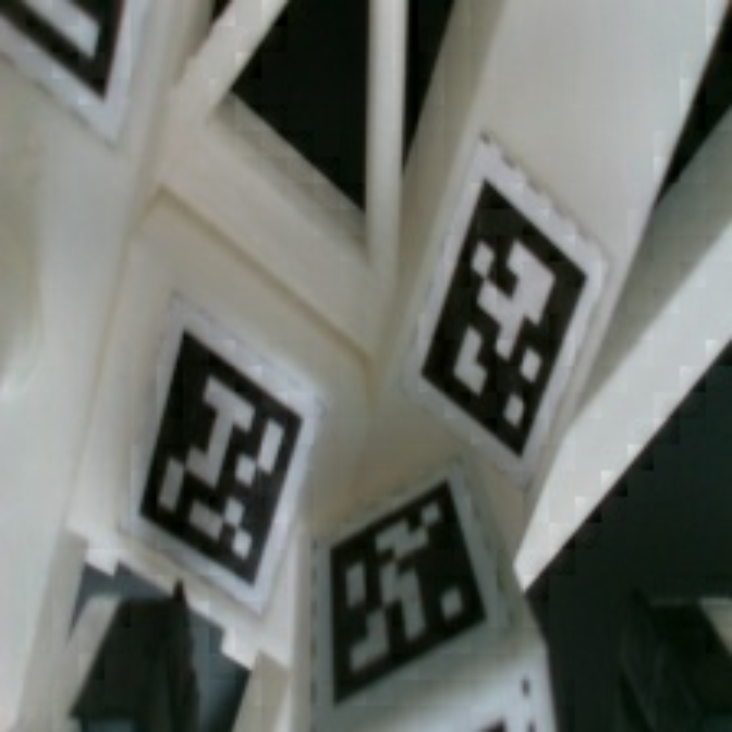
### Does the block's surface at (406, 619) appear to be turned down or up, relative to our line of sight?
Up.

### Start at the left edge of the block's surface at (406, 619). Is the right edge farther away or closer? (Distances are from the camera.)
Closer.

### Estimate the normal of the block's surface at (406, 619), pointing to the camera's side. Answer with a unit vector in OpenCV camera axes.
(-0.32, -0.87, -0.37)

